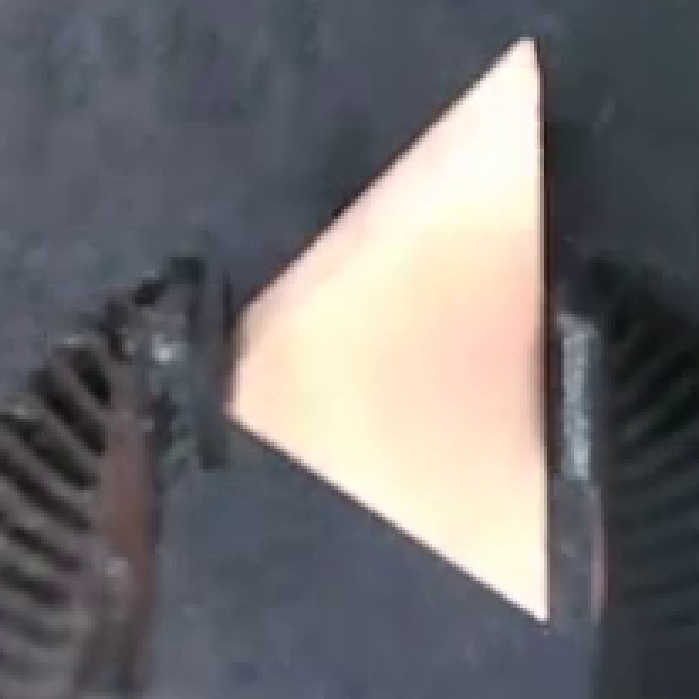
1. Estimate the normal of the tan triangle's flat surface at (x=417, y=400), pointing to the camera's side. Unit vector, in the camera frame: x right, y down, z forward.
[-0.07, 0.42, -0.90]
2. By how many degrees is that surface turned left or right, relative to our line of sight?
left by 2°
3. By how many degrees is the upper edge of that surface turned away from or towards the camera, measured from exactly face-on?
towards the camera by 27°
